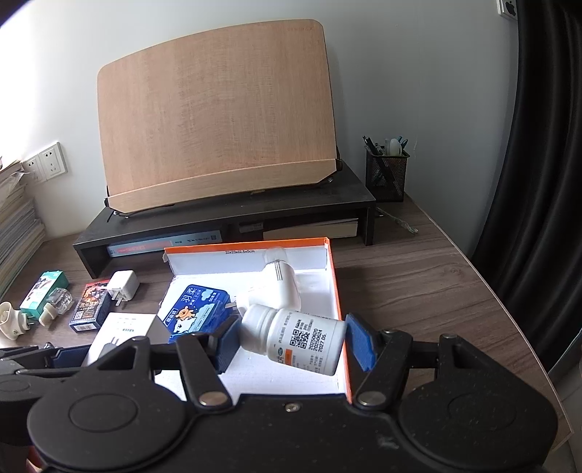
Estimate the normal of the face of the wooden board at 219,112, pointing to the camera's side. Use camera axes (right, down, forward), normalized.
(0.06, 0.31, -0.95)
